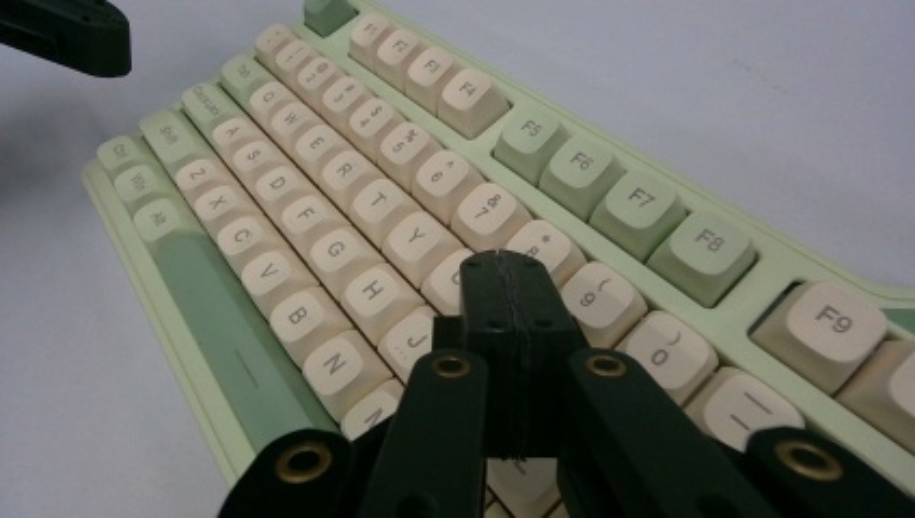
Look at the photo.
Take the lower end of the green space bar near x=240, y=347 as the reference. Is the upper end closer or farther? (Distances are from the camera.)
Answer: Farther.
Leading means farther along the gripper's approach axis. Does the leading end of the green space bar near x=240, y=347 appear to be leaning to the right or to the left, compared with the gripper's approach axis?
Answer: To the left.
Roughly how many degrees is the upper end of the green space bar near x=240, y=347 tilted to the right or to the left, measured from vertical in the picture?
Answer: To the left by 31°.
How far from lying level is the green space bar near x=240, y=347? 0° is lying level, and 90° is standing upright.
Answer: 0°.
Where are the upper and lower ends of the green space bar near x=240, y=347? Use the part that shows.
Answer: x=176, y=238 and x=302, y=452
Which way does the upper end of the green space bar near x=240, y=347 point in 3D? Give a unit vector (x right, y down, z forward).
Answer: (-0.64, -0.59, 0.49)
